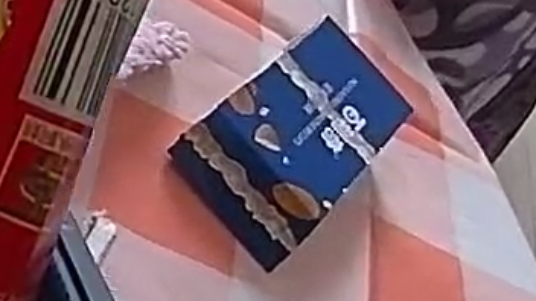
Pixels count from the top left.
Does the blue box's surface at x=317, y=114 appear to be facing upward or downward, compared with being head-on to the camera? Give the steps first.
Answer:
Normal (right, down, forward): (0.56, -0.50, -0.66)
Result: Up.
